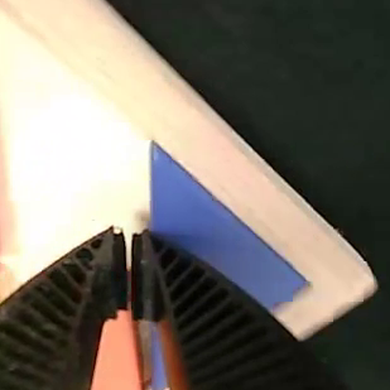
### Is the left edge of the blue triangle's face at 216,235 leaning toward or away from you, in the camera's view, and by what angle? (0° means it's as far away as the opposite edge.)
3 degrees toward

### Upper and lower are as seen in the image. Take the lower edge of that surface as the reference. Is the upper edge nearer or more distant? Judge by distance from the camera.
Nearer

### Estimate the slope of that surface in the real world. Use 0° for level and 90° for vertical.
1 degree

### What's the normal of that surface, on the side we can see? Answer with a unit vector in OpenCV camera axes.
x=0.01, y=0.48, z=-0.88

